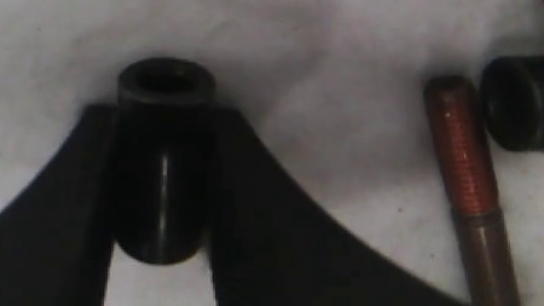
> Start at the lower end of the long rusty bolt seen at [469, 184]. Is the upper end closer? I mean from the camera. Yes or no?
Yes.
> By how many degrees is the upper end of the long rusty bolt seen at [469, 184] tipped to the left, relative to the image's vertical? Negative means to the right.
12
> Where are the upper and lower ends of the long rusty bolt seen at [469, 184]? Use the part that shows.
[444, 76] and [495, 305]
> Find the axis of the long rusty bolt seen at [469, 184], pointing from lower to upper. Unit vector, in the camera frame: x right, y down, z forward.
[-0.24, -0.81, -0.53]
